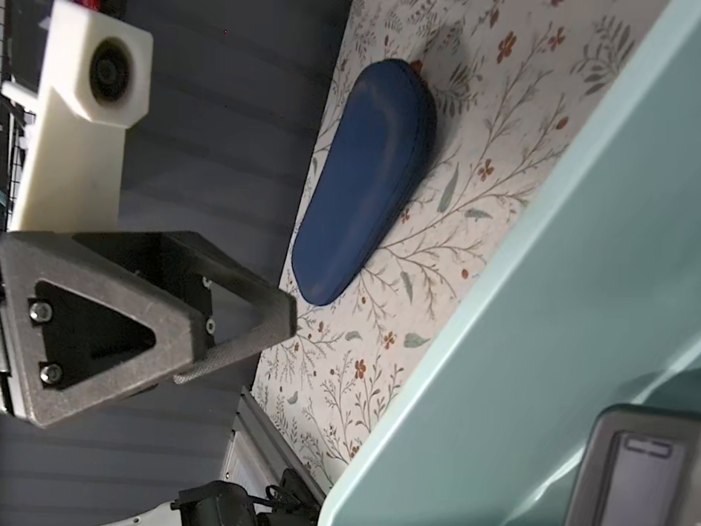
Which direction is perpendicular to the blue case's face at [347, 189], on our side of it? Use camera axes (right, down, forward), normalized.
x=-0.84, y=-0.02, z=-0.54
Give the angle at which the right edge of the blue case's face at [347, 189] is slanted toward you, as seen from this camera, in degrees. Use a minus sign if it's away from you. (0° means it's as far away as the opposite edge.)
58
